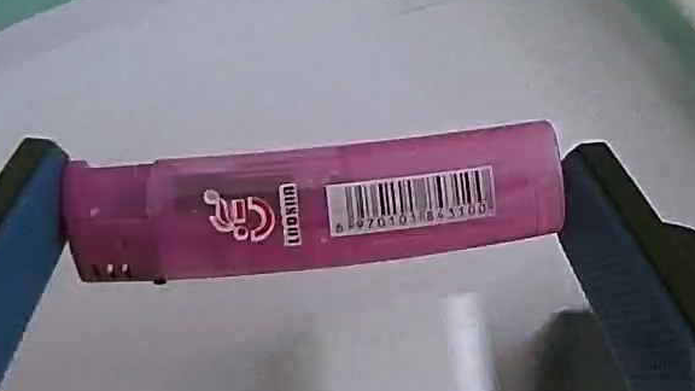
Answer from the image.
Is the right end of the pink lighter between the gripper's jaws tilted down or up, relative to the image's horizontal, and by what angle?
Up by 6 degrees.
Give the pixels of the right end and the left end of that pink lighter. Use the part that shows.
(x=566, y=174) and (x=62, y=229)
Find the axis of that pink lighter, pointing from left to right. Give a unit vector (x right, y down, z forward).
x=0.99, y=-0.12, z=0.03
